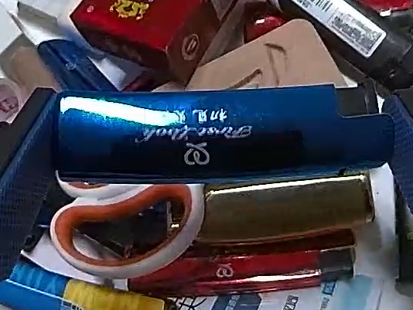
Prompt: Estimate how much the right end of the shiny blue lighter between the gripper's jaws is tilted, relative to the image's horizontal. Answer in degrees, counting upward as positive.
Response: 3

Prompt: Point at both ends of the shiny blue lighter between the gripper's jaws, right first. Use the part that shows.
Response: [395, 122] and [52, 138]

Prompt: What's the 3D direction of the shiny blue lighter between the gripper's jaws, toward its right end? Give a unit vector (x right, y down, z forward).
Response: x=1.00, y=-0.04, z=-0.02

